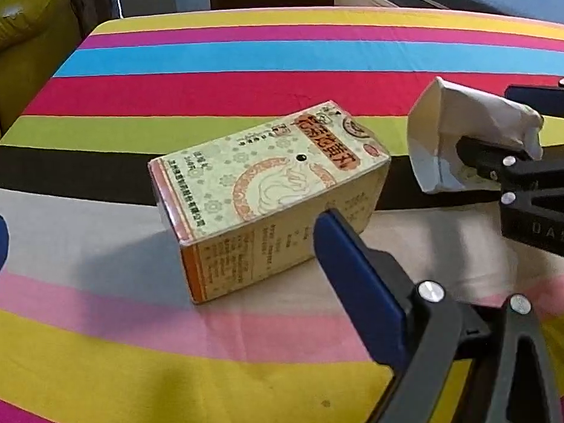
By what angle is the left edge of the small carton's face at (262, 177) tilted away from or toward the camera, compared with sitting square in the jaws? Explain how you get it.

Normal (right, down, forward): (0.07, -0.60, -0.80)
Line between the fingertips: (0.94, -0.04, 0.33)
Result: away from the camera by 10 degrees

